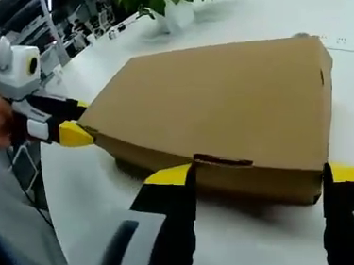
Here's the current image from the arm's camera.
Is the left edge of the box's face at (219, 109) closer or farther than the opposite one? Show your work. Normal (right, down, forward): (-0.47, -0.59, -0.65)
Result: Farther
